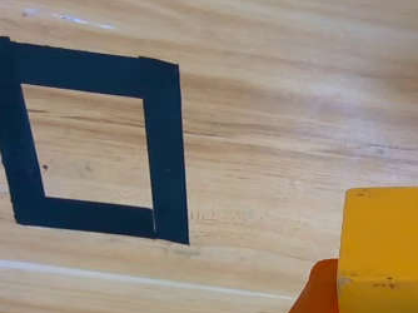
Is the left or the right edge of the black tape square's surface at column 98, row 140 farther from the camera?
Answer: left
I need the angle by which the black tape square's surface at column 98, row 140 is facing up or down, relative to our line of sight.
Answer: down by 20°
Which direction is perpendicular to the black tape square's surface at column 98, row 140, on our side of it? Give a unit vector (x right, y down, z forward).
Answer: (-0.35, 0.30, -0.89)
